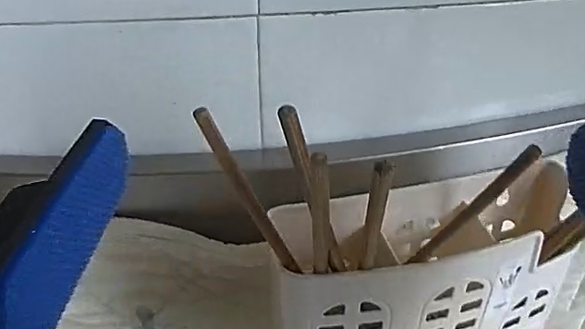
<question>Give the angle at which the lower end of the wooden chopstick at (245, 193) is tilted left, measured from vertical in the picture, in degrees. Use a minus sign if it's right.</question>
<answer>-31</answer>
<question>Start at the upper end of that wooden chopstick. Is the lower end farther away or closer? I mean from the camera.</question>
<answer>farther away</answer>
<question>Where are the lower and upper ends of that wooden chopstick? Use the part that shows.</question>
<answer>(296, 275) and (197, 109)</answer>
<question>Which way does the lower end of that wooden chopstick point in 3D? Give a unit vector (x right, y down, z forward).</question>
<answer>x=0.38, y=0.74, z=0.55</answer>
